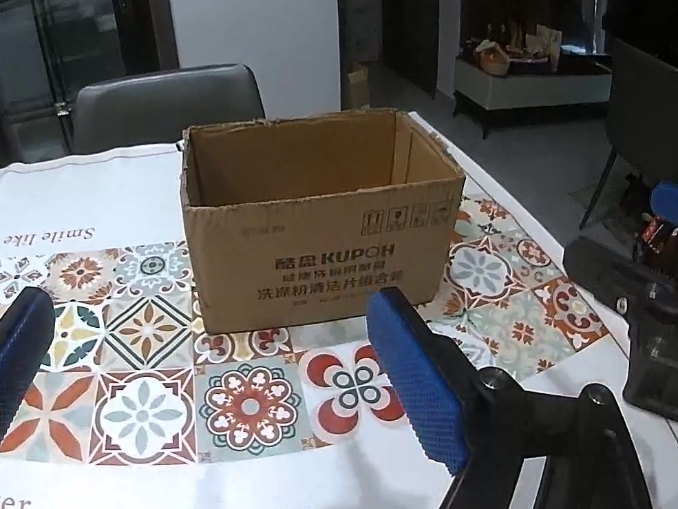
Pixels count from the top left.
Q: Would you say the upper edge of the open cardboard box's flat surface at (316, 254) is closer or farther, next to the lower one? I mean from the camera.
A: closer
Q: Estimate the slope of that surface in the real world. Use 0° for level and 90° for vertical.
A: 88 deg
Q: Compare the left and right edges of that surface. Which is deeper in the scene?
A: the right edge
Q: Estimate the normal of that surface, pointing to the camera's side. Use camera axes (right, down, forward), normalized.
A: [0.25, 0.67, -0.70]
